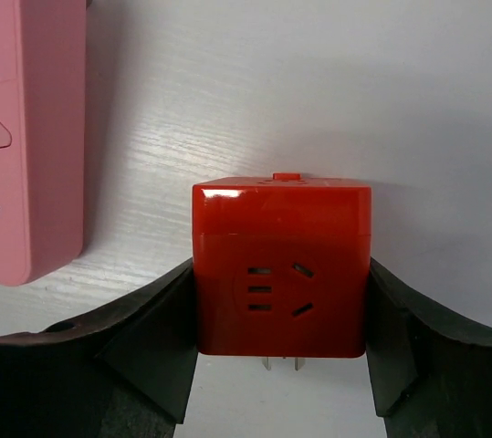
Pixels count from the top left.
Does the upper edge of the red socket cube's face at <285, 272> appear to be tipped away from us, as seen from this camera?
No
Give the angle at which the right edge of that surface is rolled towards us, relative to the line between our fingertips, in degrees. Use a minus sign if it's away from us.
0
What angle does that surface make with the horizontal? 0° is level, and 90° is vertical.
2 deg
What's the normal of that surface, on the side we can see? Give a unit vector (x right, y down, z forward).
(-0.14, 0.14, -0.98)
